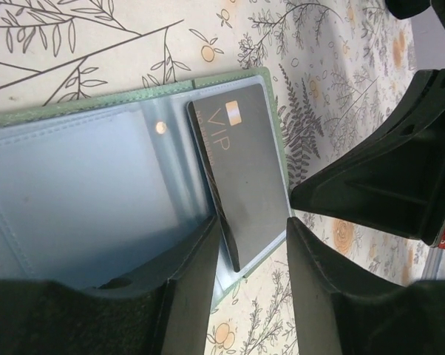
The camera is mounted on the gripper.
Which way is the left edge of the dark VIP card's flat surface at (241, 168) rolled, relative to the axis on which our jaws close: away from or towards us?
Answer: Towards us
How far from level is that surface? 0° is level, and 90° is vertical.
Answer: 2°
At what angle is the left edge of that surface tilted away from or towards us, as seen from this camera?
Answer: 48° towards us
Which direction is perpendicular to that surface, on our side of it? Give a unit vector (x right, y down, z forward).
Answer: (0.71, 0.01, -0.71)
